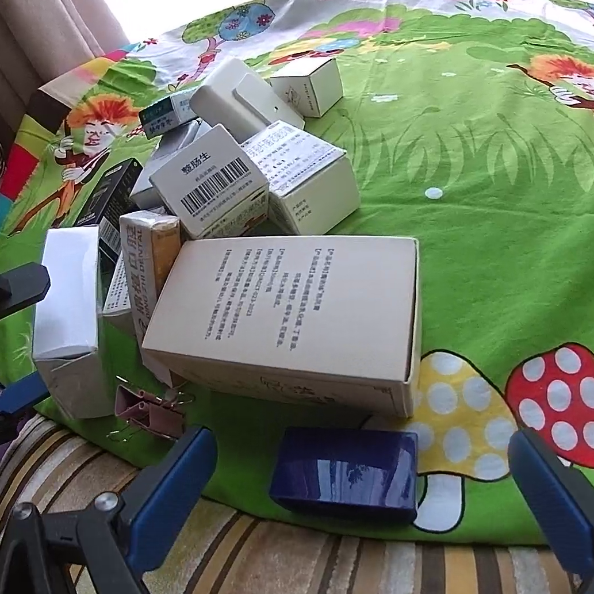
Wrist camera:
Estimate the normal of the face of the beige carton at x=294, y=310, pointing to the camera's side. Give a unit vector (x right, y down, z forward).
[-0.31, -0.49, -0.81]

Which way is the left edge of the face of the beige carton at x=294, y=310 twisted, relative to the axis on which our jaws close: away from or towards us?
Away.

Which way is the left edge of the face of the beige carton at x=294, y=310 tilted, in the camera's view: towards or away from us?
Away.

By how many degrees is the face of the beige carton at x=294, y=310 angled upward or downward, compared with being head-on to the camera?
29° up.

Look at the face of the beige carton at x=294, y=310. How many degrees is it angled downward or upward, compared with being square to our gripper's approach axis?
40° up.

